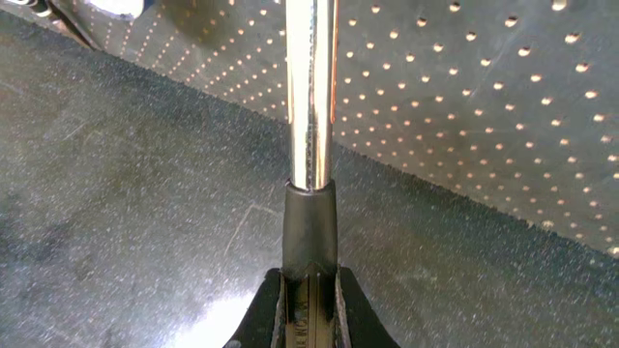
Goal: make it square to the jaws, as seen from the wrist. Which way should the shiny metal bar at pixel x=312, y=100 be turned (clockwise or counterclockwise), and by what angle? turn it CW by 1 degree
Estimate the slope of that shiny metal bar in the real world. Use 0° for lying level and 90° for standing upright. 49 degrees
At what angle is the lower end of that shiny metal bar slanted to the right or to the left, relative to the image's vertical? 0 degrees
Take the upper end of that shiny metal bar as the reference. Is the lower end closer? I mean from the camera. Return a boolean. false
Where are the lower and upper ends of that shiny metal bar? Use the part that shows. x=312, y=189 and x=312, y=0
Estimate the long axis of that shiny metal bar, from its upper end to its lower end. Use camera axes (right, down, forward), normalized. [0.00, 0.87, 0.49]
